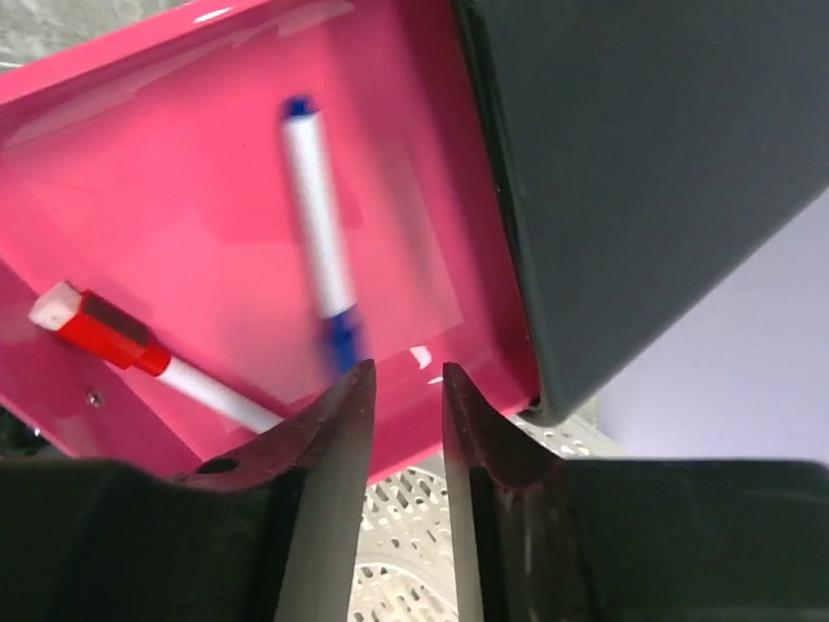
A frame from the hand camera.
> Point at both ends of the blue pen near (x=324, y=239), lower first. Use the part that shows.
(x=350, y=371) and (x=296, y=96)
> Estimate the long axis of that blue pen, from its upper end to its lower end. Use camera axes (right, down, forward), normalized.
x=0.06, y=0.79, z=0.61
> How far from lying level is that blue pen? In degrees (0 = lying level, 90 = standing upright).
4 degrees
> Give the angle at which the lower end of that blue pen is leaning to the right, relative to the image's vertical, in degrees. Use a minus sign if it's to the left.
11
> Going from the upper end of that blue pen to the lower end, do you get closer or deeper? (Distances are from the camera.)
deeper
